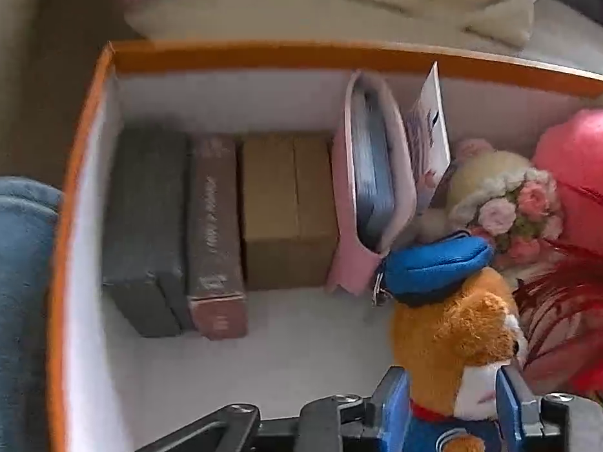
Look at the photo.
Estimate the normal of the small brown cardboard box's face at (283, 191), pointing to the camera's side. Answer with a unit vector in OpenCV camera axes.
[0.14, -0.47, -0.87]
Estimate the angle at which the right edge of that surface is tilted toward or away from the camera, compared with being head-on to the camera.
8° away
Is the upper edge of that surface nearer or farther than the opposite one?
Farther
